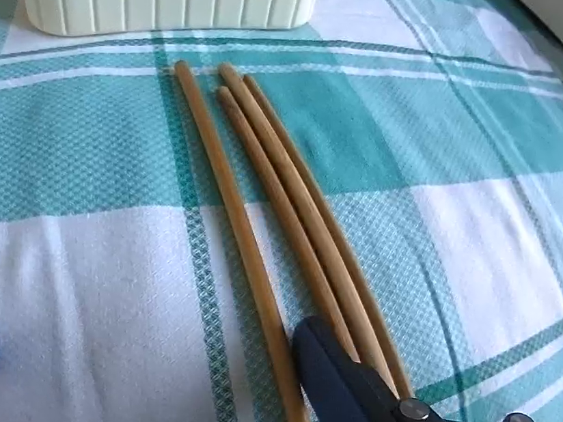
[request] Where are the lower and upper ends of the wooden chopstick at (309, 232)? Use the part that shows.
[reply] (384, 403) and (217, 68)
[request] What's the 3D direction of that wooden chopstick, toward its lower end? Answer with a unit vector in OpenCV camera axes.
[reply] x=0.41, y=0.80, z=-0.45
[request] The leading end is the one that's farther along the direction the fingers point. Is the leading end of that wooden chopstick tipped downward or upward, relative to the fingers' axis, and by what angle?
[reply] upward by 40 deg
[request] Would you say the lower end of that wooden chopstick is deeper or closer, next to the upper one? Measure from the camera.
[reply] closer
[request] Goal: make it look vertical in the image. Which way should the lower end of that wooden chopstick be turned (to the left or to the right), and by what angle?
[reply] turn it to the left by 27 deg
